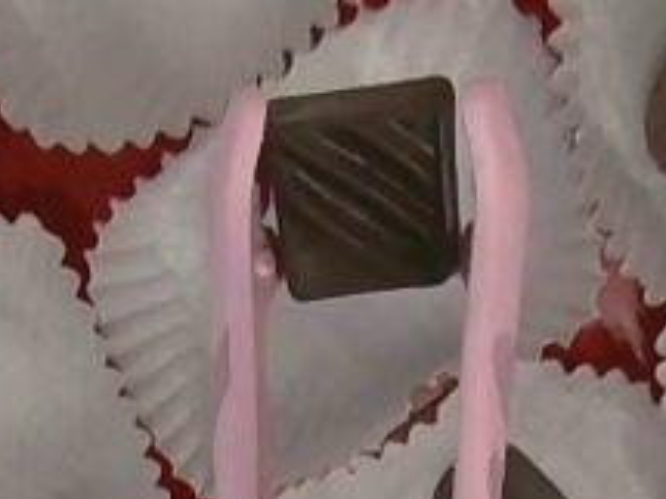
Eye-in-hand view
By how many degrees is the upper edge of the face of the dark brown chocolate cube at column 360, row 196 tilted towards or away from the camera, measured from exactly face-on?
Towards the camera by 8 deg
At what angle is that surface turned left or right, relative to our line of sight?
Left by 7 deg
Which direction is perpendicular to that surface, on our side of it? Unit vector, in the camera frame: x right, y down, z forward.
(-0.13, 0.17, -0.98)
